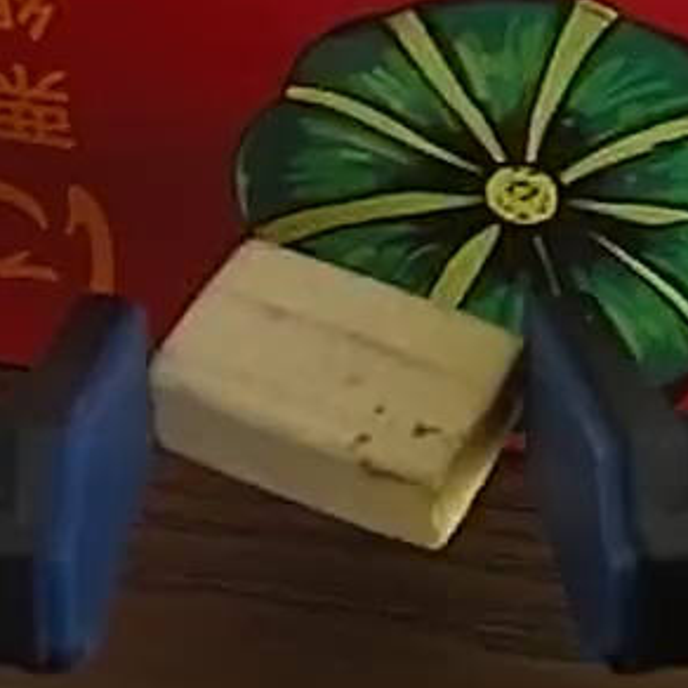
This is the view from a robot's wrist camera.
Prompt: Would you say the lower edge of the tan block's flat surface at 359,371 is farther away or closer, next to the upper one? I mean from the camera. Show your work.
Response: Normal (right, down, forward): (-0.03, -0.64, -0.77)
Result: closer

